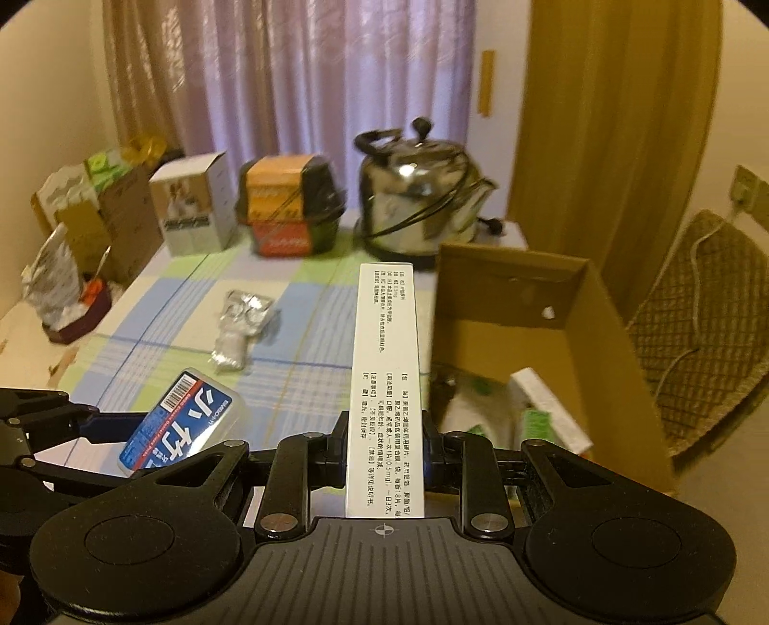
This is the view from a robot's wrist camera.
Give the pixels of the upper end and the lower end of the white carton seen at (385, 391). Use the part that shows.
(385, 263) and (386, 518)

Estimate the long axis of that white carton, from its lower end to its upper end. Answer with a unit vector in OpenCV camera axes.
(0.00, -0.77, 0.64)

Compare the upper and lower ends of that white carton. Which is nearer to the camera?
the lower end

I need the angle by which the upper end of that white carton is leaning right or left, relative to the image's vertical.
0 degrees

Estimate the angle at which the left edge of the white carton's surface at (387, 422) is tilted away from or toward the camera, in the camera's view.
1 degree toward the camera

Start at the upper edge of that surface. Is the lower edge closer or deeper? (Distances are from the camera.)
closer

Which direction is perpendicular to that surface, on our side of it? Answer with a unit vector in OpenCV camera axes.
(0.00, -0.65, -0.76)

